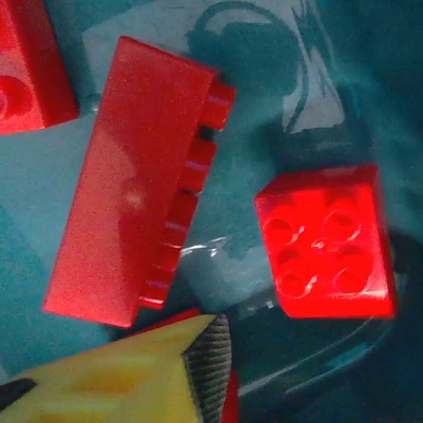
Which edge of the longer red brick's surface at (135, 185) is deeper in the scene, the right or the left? Left.
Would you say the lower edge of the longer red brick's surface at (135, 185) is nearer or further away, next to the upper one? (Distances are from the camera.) Further away.
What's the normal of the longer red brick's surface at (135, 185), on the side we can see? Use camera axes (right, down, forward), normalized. x=-0.11, y=0.32, z=-0.94
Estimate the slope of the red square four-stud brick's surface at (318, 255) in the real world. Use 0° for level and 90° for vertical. 14°.
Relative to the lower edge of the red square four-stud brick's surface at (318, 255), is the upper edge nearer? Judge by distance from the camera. Yes.
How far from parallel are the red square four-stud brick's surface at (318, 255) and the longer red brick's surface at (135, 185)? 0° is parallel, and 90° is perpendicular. 11°.
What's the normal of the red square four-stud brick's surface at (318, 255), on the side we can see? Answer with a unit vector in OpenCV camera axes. x=-0.28, y=0.25, z=-0.93
